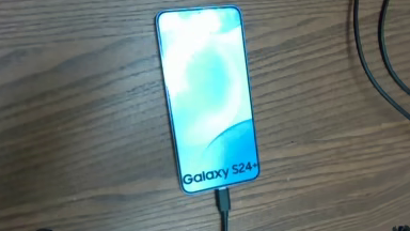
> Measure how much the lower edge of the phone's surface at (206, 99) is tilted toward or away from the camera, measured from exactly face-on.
1 degree away from the camera
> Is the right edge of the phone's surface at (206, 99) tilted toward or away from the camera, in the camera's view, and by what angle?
13 degrees away from the camera
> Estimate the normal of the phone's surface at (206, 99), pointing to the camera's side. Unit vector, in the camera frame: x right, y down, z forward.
(0.23, 0.06, -0.97)
